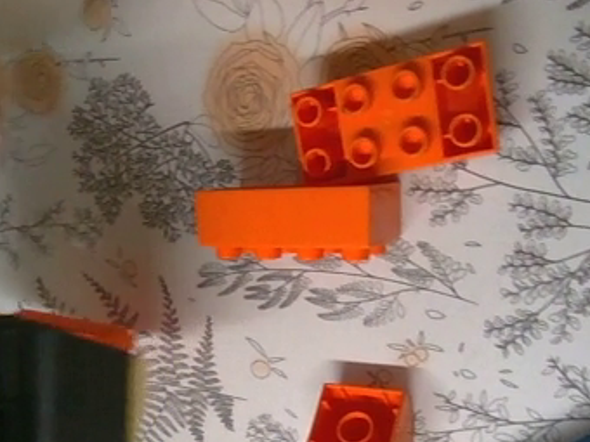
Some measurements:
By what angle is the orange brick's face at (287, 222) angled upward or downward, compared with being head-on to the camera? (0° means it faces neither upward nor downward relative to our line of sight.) 7 deg down
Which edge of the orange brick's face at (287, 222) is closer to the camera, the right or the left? right
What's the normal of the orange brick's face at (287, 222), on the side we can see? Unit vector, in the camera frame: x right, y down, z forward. x=-0.44, y=0.10, z=-0.89
